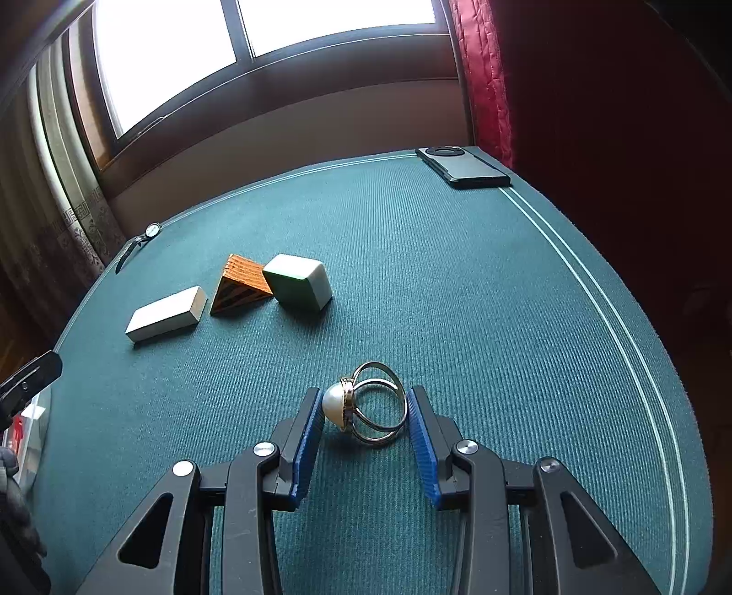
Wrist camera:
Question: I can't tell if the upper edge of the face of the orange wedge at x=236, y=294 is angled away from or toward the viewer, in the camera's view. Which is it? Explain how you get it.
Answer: Normal (right, down, forward): (0.16, 0.63, -0.76)
Result: Toward.

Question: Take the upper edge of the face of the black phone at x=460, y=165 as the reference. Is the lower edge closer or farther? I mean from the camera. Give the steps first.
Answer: Normal (right, down, forward): (-0.16, -0.72, -0.68)
Result: Closer.

